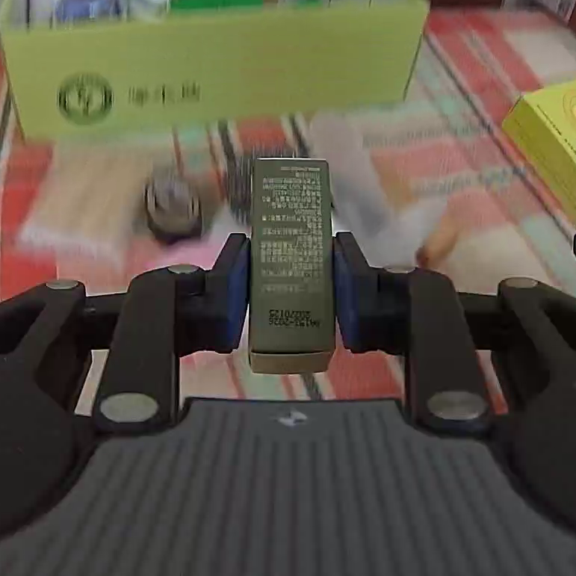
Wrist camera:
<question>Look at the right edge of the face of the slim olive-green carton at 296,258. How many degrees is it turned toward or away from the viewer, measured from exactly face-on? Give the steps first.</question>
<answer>Normal (right, down, forward): x=0.03, y=-0.39, z=-0.92
Result: away by 3 deg</answer>
